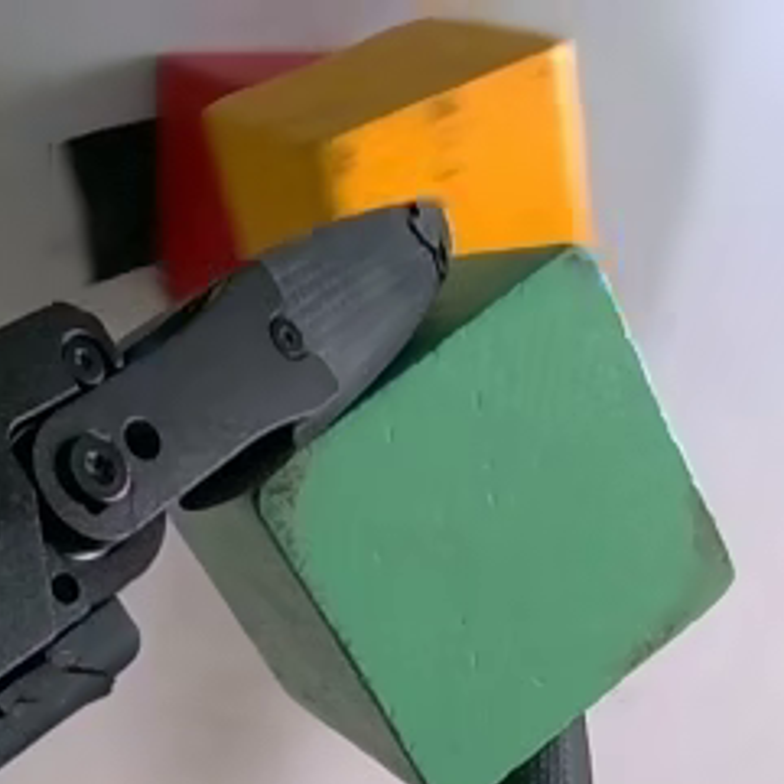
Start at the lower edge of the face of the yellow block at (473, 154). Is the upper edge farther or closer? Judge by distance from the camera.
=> closer
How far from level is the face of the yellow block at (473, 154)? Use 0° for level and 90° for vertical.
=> 3 degrees
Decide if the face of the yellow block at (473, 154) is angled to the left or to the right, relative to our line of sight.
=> right
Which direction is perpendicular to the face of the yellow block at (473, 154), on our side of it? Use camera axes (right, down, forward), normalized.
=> (0.41, 0.30, -0.86)
